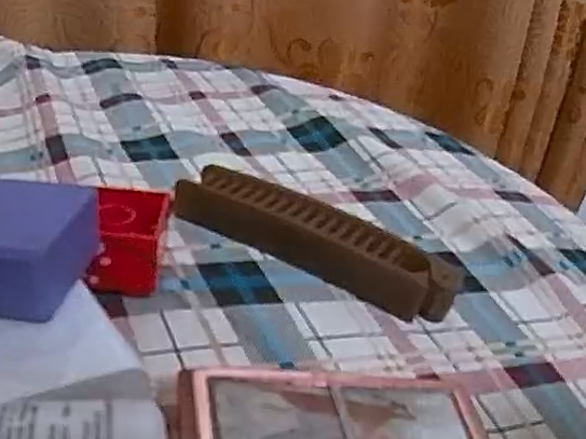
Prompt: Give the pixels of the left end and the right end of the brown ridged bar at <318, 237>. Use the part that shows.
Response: <178, 181> and <452, 304>

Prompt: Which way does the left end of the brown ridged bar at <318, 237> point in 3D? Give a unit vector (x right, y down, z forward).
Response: (-0.87, -0.36, 0.34)

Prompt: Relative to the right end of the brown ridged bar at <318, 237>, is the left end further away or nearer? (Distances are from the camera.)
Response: Further away

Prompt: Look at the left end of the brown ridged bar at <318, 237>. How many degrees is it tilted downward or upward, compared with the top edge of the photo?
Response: 24° upward

